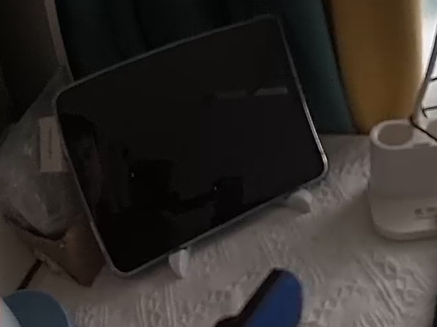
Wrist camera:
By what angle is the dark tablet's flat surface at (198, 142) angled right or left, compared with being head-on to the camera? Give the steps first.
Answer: Normal (right, down, forward): [0.17, 0.01, -0.99]
Result: right by 7 deg
